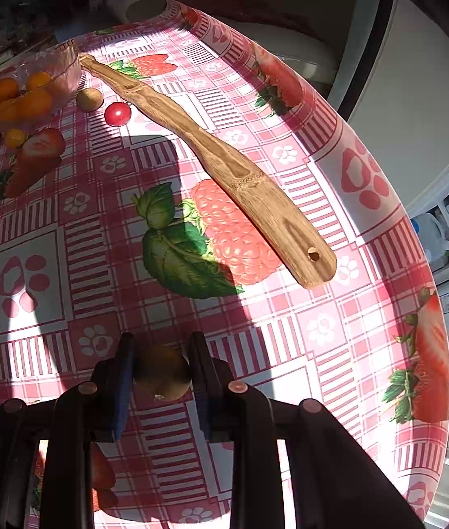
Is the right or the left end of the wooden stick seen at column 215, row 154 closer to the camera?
the right end
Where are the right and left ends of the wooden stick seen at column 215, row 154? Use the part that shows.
column 328, row 281 and column 76, row 58
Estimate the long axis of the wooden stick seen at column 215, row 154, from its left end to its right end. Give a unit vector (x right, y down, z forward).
x=0.60, y=0.78, z=-0.20
